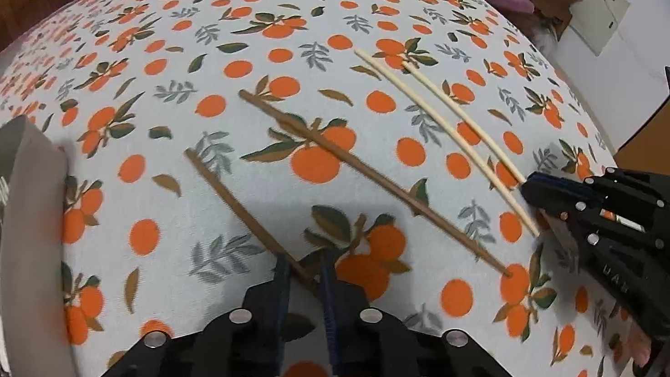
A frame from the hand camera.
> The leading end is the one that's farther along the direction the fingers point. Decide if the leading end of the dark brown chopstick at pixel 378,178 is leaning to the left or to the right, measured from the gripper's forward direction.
to the left
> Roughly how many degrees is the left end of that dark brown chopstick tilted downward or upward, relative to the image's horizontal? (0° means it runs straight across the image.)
34 deg upward
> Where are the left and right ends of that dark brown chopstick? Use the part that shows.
238,92 and 509,275
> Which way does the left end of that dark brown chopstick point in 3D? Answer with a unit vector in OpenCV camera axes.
x=-0.81, y=-0.56, z=0.19
